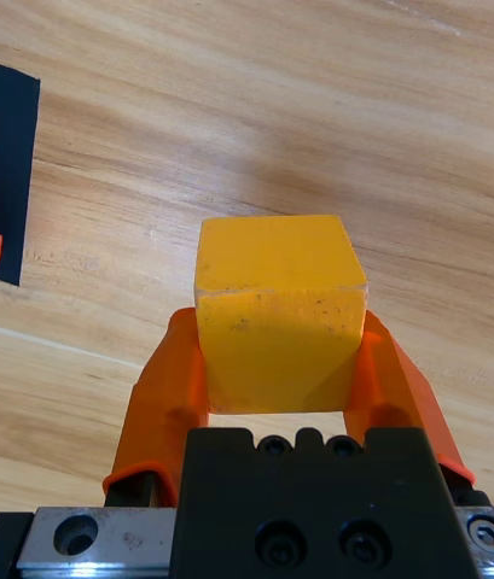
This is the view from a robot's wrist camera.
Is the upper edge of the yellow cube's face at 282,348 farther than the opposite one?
No

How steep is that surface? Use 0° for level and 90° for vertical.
10°

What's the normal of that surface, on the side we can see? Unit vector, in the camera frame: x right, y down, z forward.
(0.00, 0.52, -0.85)

